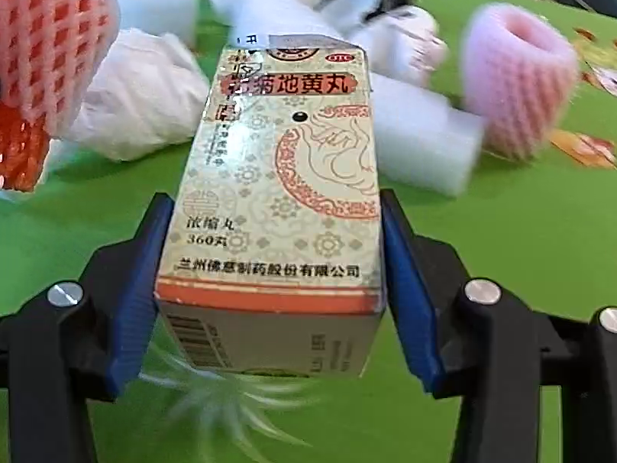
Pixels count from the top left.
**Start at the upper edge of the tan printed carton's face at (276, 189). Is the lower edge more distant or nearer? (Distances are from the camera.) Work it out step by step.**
Normal (right, down, forward): x=0.00, y=-0.56, z=-0.83
Result: nearer

